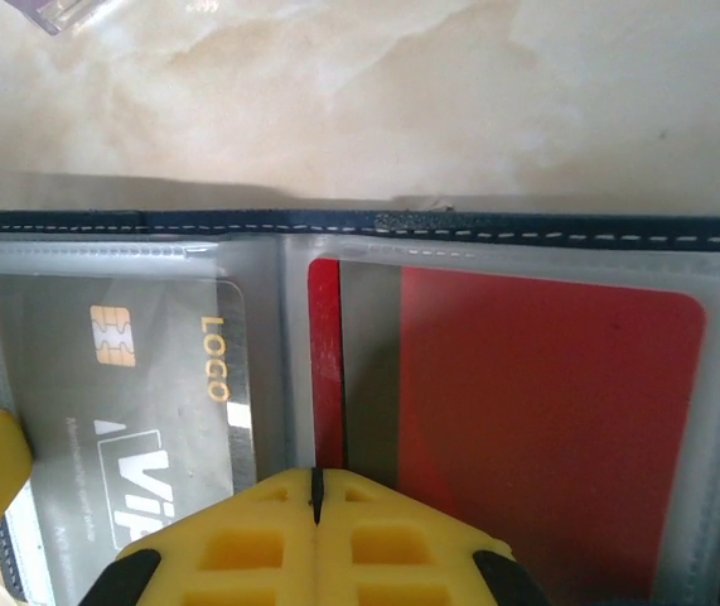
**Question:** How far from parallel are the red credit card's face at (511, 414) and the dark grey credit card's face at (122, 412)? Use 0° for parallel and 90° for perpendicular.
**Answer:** 4°

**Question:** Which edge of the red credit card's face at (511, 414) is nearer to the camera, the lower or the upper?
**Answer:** upper

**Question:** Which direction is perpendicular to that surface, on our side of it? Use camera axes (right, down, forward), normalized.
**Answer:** x=-0.32, y=0.22, z=-0.92

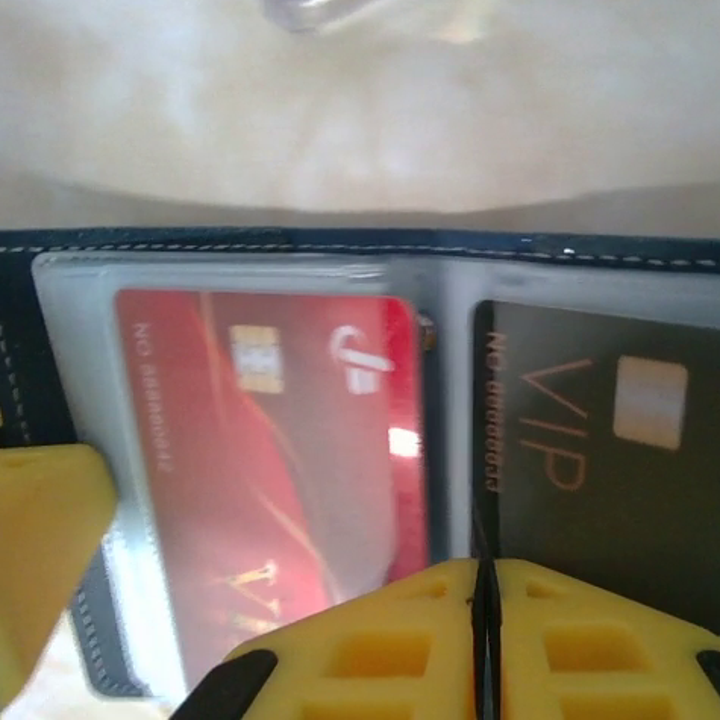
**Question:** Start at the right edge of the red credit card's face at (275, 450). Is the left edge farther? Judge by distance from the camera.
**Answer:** yes

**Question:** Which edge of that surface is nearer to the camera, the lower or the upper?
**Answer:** upper

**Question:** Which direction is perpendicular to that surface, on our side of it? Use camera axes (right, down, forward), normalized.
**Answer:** x=-0.44, y=0.27, z=-0.85

